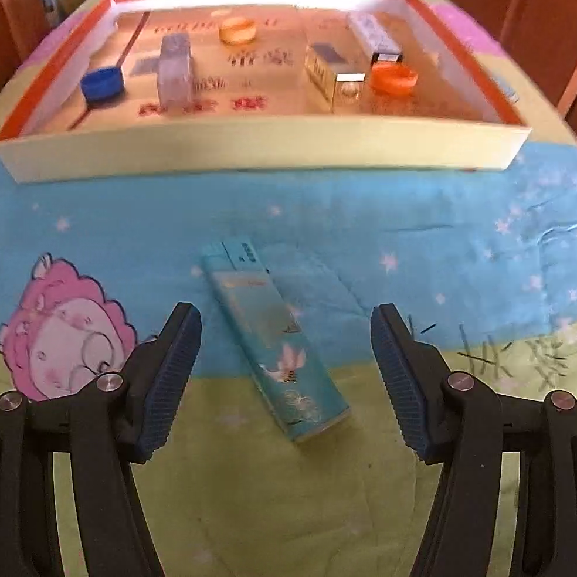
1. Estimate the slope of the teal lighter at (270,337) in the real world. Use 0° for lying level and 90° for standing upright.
0 degrees
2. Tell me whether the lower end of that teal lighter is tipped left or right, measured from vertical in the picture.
right
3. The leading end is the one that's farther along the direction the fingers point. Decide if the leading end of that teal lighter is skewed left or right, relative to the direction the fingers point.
left
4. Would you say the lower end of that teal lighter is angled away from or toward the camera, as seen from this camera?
toward
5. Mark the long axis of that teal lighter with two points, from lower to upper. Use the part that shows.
(324,429) and (219,241)
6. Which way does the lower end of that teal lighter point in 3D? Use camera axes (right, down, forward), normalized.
(0.48, 0.80, -0.35)
